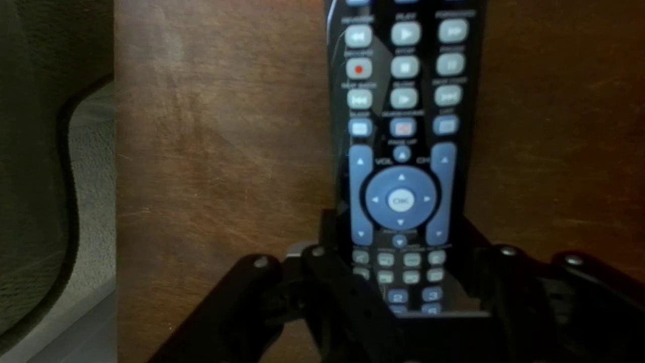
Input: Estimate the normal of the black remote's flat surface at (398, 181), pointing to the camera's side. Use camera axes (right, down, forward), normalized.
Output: (-0.11, 0.37, -0.92)
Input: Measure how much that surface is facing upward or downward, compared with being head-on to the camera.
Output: 22 deg downward
